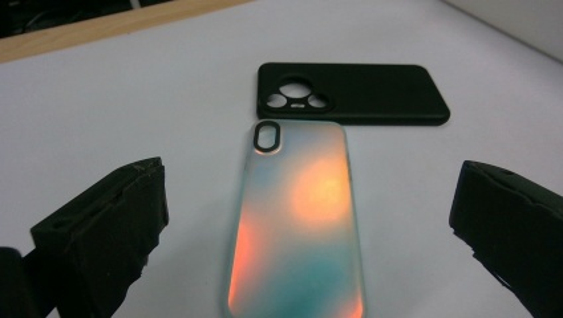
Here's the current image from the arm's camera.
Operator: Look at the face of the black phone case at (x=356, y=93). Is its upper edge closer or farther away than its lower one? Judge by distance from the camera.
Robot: Farther away
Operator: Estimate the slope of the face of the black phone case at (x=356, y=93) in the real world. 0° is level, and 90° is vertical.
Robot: 1°
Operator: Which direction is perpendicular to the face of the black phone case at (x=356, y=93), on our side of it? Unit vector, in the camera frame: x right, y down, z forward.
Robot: x=0.04, y=-0.60, z=-0.80
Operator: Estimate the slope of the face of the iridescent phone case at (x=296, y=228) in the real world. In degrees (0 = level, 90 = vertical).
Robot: 2°
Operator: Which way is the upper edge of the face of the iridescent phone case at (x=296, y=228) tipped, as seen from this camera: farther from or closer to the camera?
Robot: Farther
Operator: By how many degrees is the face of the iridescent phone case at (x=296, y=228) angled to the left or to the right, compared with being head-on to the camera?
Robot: 6° right
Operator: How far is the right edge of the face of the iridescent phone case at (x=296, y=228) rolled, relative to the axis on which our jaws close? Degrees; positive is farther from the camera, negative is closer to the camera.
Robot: 3
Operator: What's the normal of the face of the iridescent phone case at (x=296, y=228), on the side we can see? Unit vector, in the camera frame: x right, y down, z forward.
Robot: x=0.05, y=-0.59, z=-0.80
